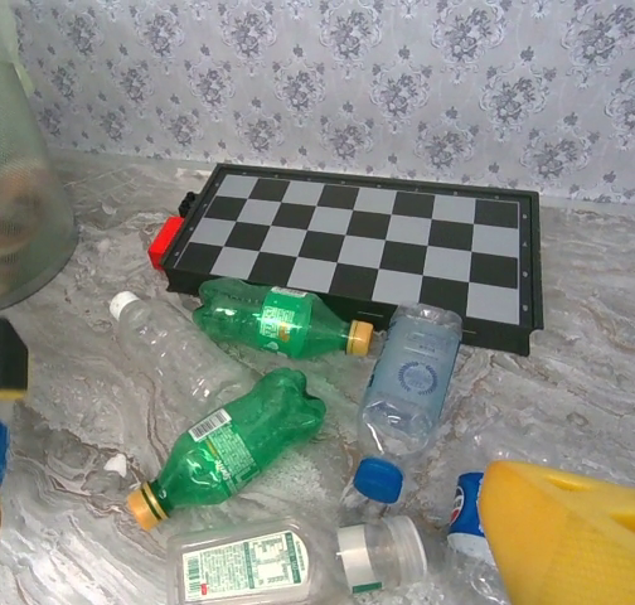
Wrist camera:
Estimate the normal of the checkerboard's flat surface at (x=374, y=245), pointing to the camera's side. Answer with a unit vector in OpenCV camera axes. [-0.02, -0.64, -0.77]
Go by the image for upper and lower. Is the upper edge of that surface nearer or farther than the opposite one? Farther.
